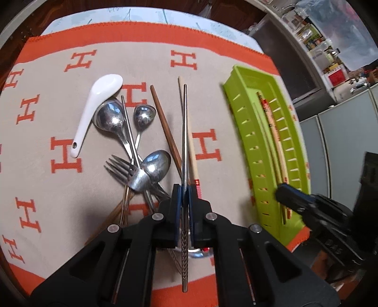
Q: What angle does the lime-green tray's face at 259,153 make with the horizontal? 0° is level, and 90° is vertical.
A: 86 deg
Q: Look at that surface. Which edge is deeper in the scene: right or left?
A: Left
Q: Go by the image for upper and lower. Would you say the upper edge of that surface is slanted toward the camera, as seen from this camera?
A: Yes
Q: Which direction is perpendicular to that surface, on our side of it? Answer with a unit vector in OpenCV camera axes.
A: [-0.93, 0.19, -0.32]
